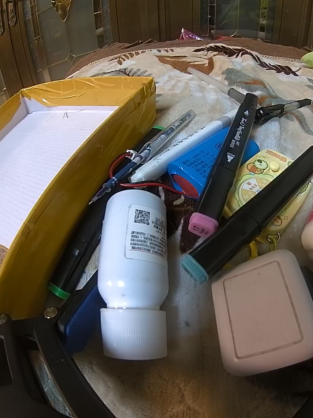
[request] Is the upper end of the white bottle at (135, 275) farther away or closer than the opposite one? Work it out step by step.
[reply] Ends: upper (141, 190); lower (137, 359)
Axis, lower to upper (right, down, forward): (0.05, -0.89, 0.46)
Result: Farther away.
